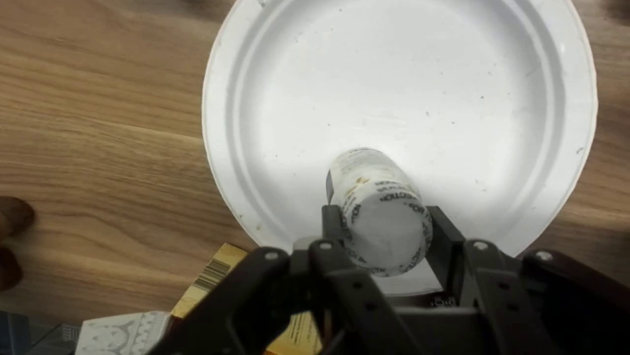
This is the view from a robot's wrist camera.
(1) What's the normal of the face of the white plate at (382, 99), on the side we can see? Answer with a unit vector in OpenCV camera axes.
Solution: x=-0.11, y=0.24, z=-0.96
